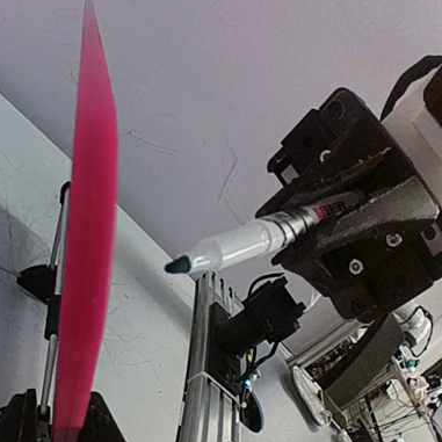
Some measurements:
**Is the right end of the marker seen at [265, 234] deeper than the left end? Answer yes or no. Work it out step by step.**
Ends: right [362, 192]; left [165, 271]
Axis, left to right (right, down, forward): x=0.61, y=-0.17, z=0.78
Result: yes

